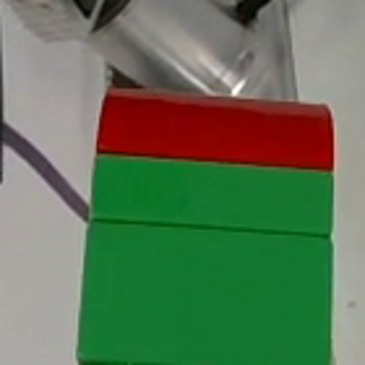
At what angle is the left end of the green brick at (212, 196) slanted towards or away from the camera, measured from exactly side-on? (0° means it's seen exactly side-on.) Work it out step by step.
Ends: left (92, 190); right (332, 202)
Axis, right to left (right, down, forward): [-1.00, -0.05, -0.01]
Result: 2° towards.

